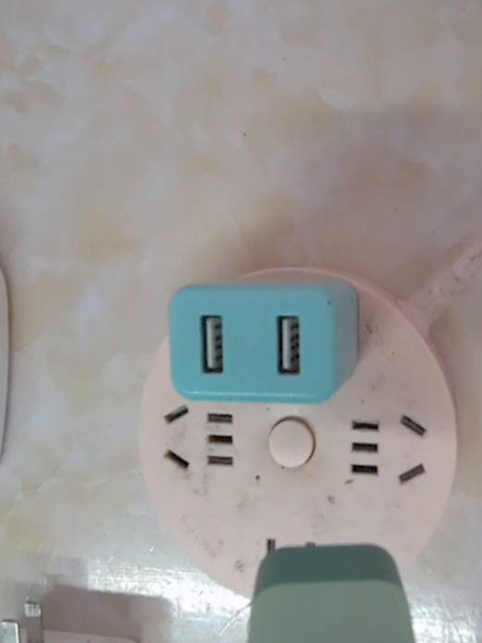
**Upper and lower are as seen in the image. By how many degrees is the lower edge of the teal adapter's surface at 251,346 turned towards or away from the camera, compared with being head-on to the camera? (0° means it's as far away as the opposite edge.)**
7° away

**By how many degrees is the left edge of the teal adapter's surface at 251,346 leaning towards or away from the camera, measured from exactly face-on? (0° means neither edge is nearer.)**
17° away

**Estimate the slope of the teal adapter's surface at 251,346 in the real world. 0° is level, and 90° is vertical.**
1°

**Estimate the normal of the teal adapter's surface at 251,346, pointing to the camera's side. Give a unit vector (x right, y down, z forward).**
(-0.30, 0.07, -0.95)

